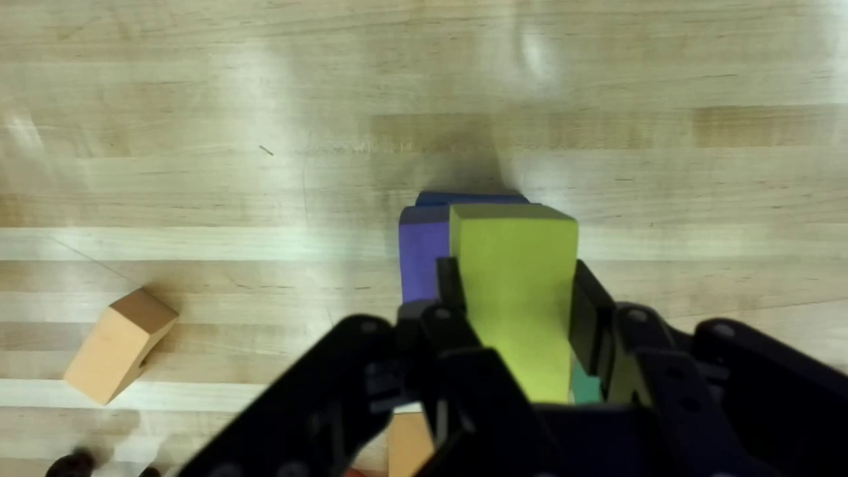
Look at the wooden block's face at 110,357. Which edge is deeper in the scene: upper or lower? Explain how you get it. Normal (right, down, forward): [-0.09, 0.24, -0.97]
Result: Lower
